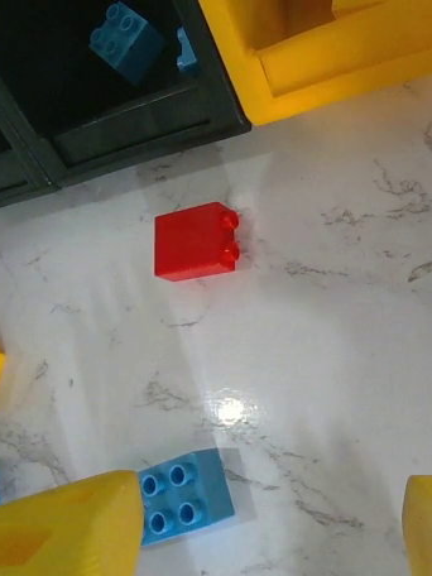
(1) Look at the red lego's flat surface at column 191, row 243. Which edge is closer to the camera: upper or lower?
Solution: Lower.
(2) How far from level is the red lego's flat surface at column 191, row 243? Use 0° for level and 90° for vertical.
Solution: 2°.
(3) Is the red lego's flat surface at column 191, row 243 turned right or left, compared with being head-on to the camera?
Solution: Left.
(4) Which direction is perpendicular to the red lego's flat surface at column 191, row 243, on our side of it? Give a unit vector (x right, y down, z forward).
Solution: (-0.53, -0.17, -0.83)
